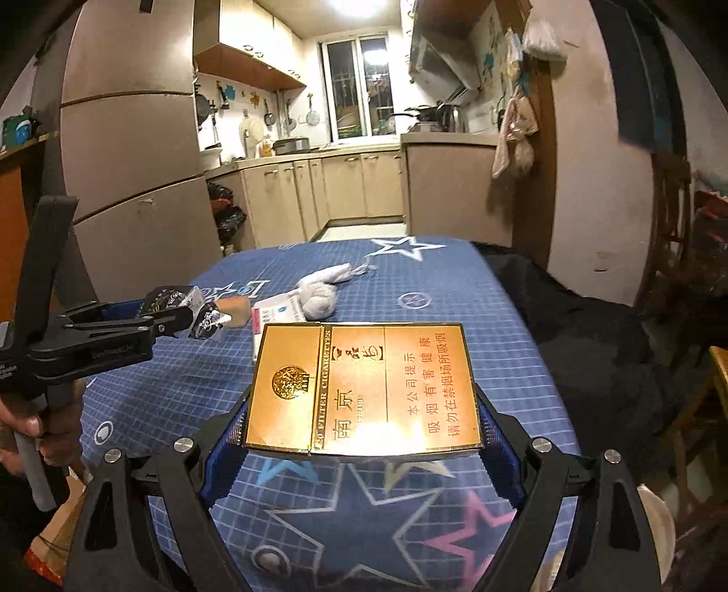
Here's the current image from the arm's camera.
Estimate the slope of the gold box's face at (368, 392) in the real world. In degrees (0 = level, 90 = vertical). 21°.
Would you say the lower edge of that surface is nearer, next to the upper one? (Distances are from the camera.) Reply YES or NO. YES
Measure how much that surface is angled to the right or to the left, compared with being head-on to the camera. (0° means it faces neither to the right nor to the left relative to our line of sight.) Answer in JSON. {"direction": "right", "degrees": 1}
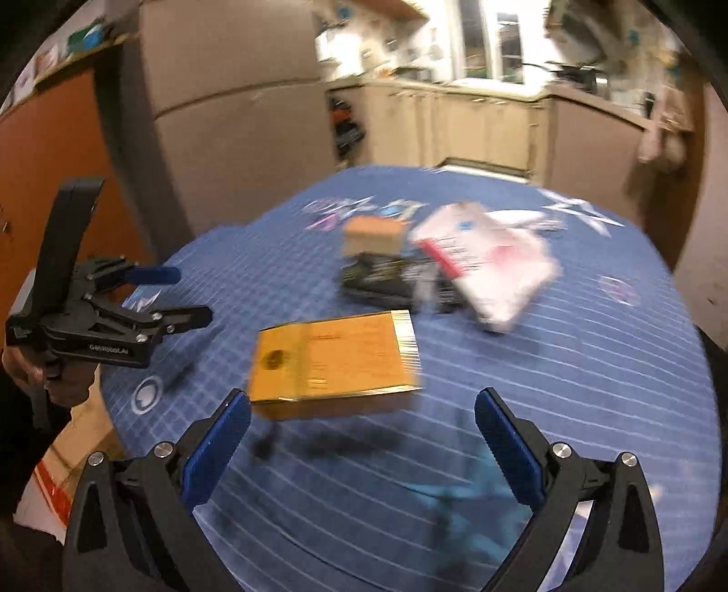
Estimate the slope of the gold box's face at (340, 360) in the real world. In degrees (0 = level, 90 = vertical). 1°.
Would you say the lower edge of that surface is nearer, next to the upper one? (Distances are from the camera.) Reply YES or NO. YES
